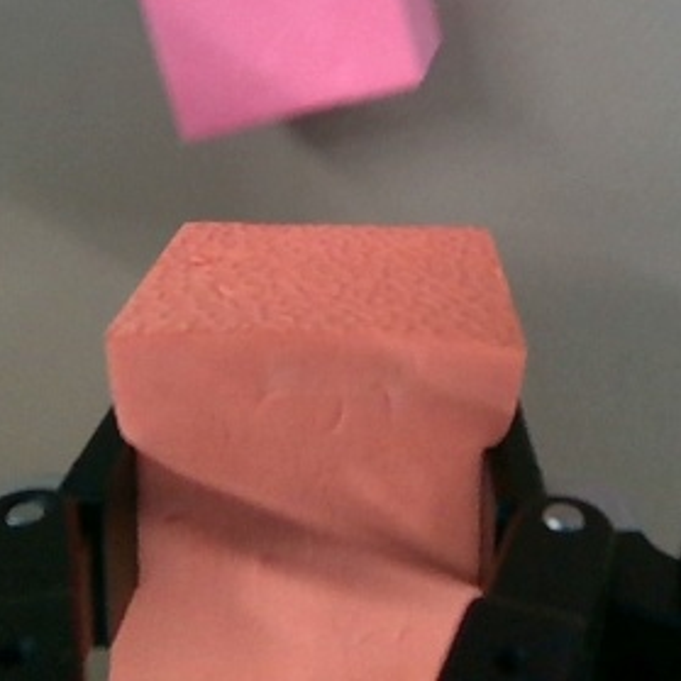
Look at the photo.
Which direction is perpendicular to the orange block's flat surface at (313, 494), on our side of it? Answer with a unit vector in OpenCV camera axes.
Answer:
(-0.03, 0.42, -0.91)
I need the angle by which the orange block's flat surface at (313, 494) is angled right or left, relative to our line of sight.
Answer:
Left by 4 deg.
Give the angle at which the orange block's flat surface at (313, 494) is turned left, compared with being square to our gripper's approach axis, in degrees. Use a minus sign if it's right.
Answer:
0
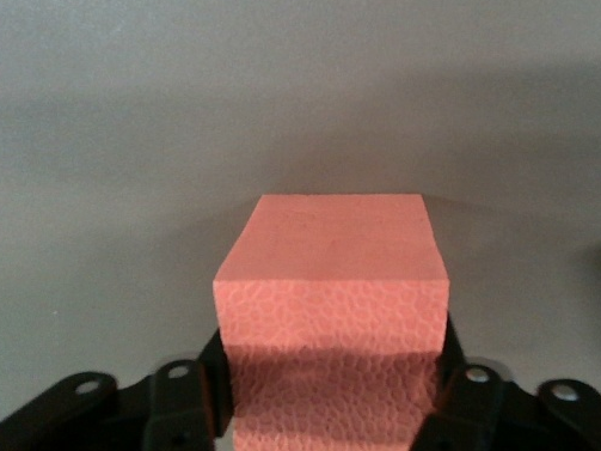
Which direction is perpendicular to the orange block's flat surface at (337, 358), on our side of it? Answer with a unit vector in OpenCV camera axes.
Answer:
(-0.10, 0.41, -0.91)
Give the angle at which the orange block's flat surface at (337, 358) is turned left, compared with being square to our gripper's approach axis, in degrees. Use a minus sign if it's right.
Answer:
-2
